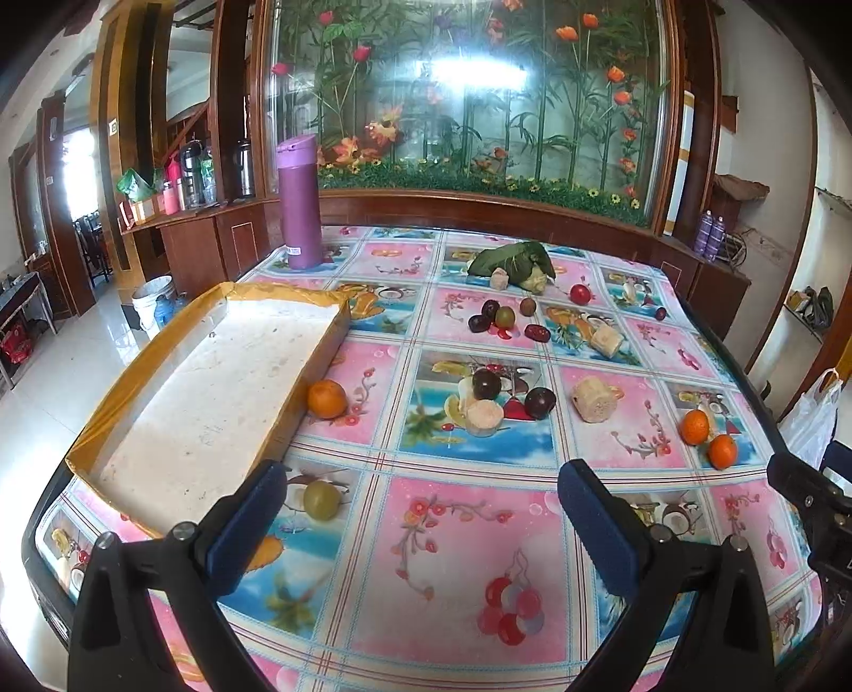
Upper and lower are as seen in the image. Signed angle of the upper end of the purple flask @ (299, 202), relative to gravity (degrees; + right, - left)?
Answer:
1
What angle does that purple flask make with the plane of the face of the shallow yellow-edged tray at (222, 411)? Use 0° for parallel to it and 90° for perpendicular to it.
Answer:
88°
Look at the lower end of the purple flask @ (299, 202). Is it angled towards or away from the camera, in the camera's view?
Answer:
Away from the camera
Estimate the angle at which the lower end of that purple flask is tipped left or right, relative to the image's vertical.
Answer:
Right by 3°
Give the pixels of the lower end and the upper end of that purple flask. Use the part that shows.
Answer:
(305, 268) and (297, 135)
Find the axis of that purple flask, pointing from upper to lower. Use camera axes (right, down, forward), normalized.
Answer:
(-0.06, 0.82, 0.57)
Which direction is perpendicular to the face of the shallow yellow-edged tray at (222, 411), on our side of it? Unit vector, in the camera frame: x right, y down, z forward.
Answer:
(0.06, -0.80, -0.60)
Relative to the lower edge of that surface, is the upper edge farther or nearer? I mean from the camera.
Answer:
Farther
